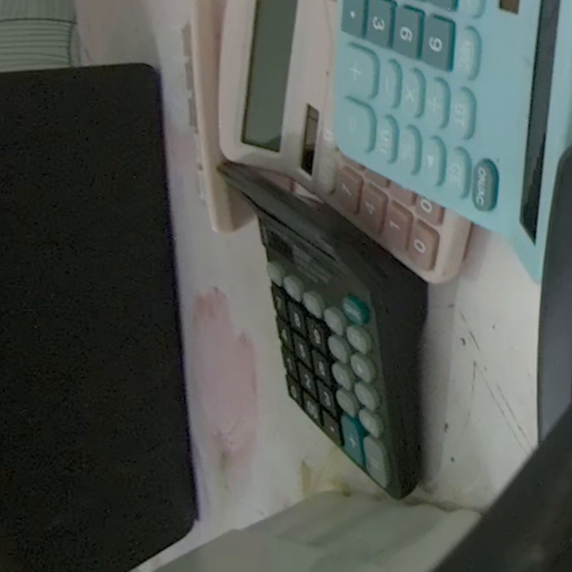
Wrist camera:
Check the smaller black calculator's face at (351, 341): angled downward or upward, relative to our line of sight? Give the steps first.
Normal (right, down, forward): (-0.89, 0.36, -0.26)
Result: down
